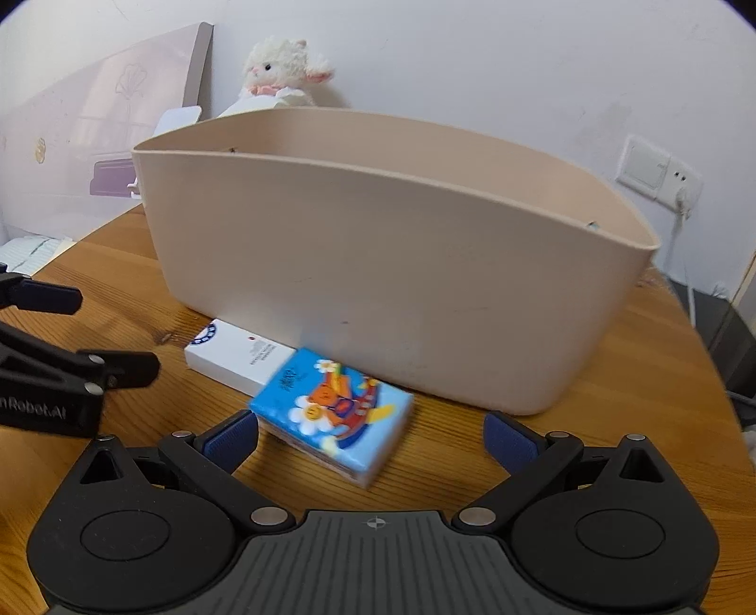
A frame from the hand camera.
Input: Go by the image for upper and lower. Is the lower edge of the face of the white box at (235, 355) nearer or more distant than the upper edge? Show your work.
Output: Normal (right, down, forward): (0.08, -0.80, -0.60)
Result: Nearer.
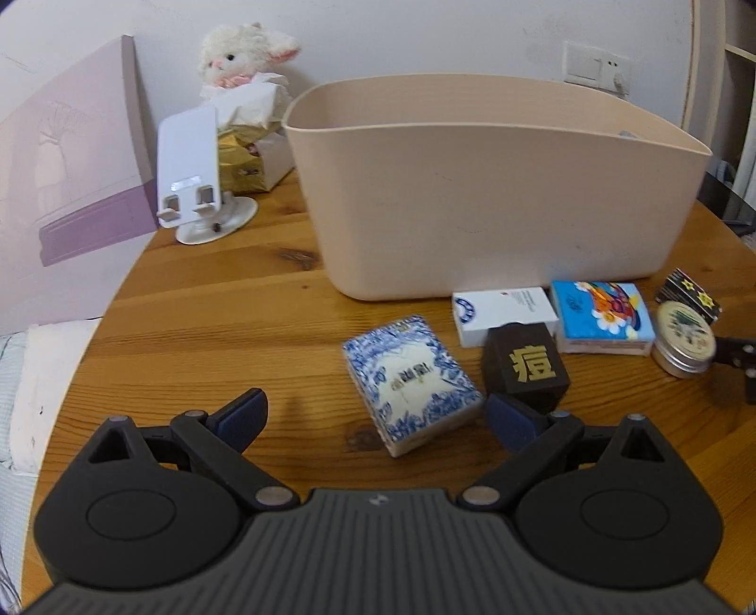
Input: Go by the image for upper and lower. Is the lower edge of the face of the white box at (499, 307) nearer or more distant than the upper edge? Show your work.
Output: Normal (right, down, forward): (-0.10, -0.70, -0.71)
Result: Nearer.
